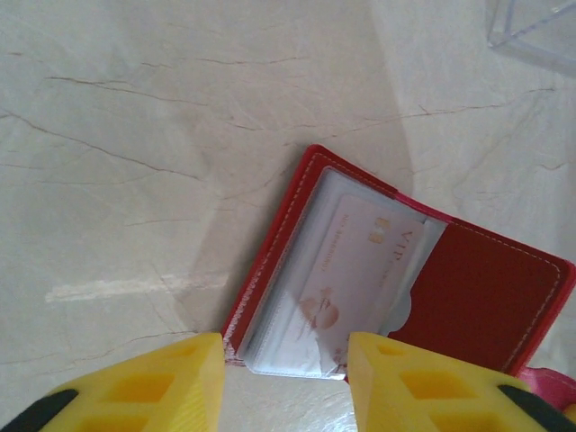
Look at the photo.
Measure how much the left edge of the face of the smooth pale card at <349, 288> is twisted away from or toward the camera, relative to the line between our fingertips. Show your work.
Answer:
Normal (right, down, forward): (0.34, 0.26, -0.90)
Line between the fingertips: (1.00, -0.01, 0.01)
Result: toward by 19 deg
